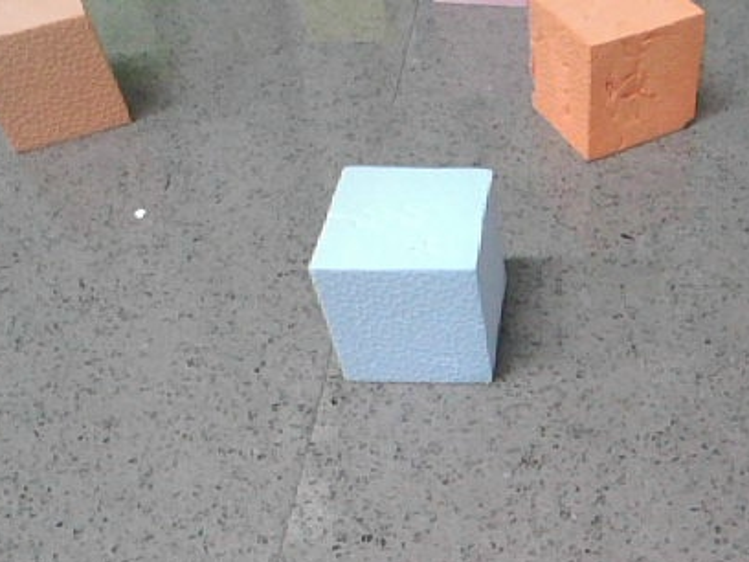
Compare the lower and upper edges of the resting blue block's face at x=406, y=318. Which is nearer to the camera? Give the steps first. Normal (right, down, forward): [-0.19, 0.66, -0.73]
Result: Upper
